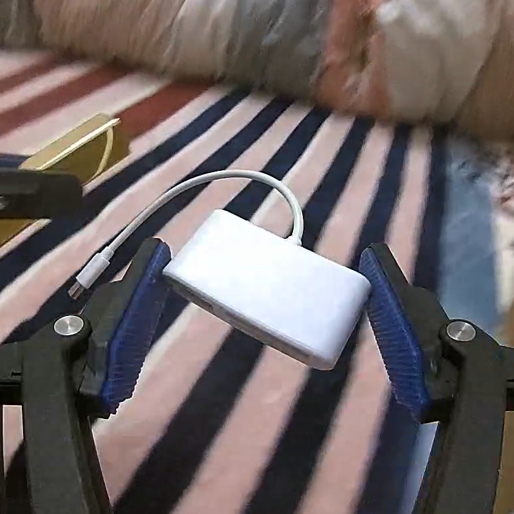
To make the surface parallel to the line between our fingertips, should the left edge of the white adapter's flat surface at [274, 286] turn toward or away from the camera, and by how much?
0 degrees
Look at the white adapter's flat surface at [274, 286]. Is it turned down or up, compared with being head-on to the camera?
up
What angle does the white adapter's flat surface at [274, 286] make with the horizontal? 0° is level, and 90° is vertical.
16 degrees
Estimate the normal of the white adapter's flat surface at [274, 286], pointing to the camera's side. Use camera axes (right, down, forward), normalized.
[0.00, -0.49, -0.87]
